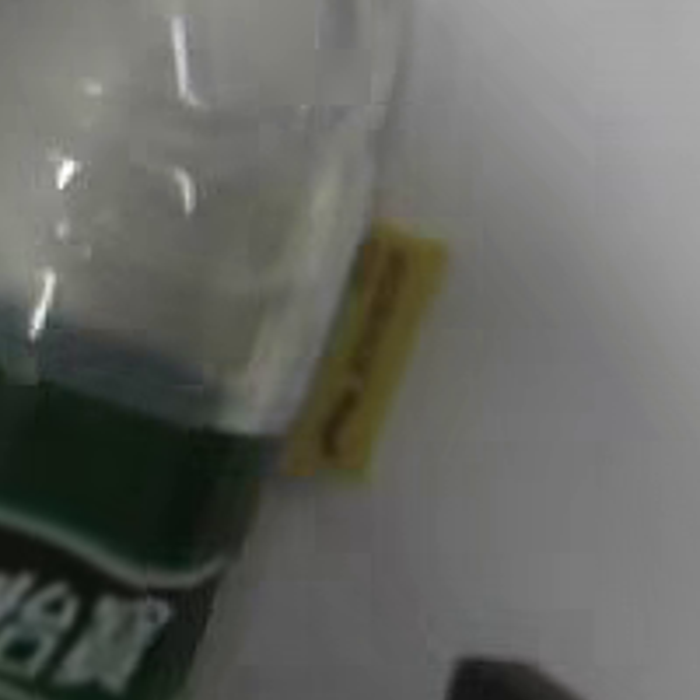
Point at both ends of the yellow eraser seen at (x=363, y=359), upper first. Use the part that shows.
(x=412, y=232) and (x=315, y=484)
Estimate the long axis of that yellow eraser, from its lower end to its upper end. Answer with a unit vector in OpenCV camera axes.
x=0.35, y=-0.94, z=-0.08
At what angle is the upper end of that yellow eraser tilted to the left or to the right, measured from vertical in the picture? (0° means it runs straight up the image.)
right by 21 degrees
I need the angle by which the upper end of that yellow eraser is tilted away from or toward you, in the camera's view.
toward by 4 degrees
